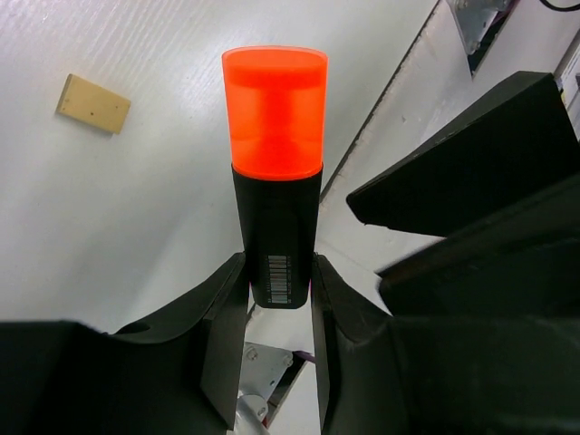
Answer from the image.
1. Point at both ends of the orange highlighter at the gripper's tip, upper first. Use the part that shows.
<278, 46> and <279, 308>
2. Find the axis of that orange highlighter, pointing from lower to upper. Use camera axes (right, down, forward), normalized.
[0.02, -0.74, -0.68]
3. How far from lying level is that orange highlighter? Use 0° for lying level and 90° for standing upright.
15°
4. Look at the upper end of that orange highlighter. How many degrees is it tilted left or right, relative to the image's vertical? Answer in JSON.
{"direction": "none", "degrees": 0}
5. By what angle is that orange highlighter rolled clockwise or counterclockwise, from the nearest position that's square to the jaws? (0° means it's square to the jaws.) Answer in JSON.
{"direction": "clockwise", "degrees": 2}
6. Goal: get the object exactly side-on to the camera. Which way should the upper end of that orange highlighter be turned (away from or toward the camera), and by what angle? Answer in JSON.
{"turn": "away", "degrees": 43}
